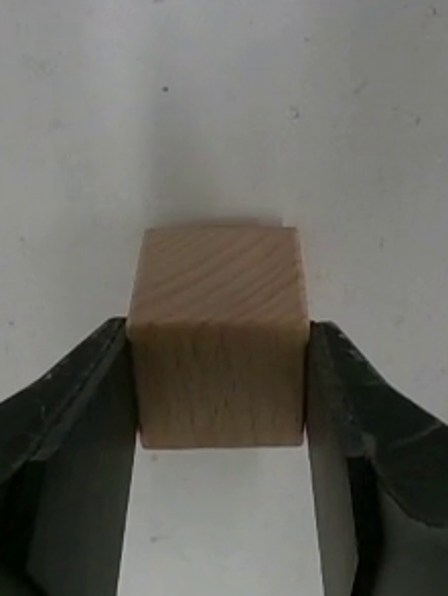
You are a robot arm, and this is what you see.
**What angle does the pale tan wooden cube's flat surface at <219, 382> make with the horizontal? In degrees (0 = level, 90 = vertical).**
6°

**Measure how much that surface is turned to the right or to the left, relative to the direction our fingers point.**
0°

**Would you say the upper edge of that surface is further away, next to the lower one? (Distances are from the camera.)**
No

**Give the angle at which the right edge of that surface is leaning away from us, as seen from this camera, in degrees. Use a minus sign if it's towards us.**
-2

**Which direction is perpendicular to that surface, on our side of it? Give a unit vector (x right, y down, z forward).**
(-0.03, 0.50, -0.86)

